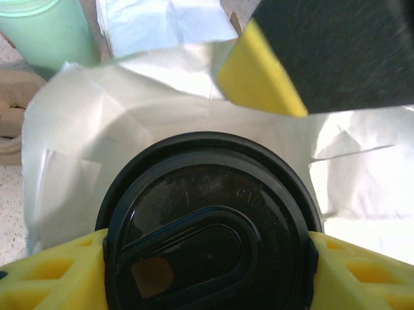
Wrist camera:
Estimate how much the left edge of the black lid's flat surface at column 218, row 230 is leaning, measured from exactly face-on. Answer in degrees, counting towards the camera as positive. 5
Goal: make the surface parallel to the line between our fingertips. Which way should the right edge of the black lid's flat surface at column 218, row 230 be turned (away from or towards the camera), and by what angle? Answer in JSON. {"turn": "towards", "degrees": 3}
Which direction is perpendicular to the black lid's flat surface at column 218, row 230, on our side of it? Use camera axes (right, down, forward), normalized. x=0.04, y=-0.10, z=-0.99
